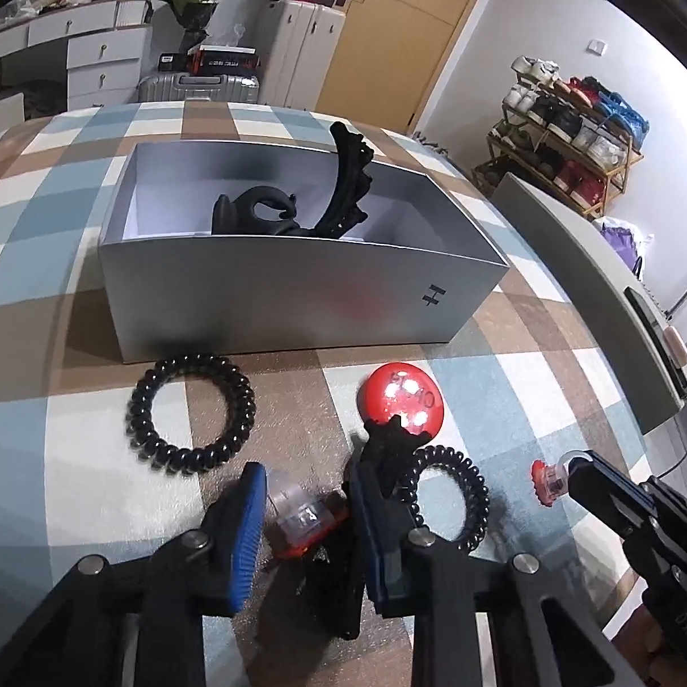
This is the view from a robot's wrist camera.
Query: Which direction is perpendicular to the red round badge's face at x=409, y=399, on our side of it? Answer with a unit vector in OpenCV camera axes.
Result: x=0.30, y=-0.54, z=-0.79
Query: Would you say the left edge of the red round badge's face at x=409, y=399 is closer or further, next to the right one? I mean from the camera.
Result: closer
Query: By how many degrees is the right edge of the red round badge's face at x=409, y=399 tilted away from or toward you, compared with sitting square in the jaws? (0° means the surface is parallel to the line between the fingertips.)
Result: away by 11°
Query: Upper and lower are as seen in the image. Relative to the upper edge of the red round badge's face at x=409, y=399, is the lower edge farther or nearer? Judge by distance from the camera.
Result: nearer
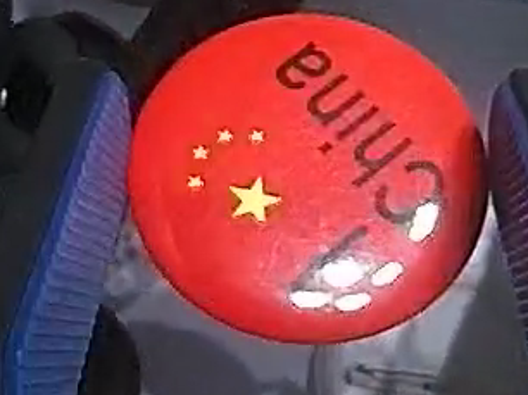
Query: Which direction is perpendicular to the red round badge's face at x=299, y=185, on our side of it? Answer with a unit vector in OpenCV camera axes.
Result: x=-0.02, y=-0.33, z=-0.94
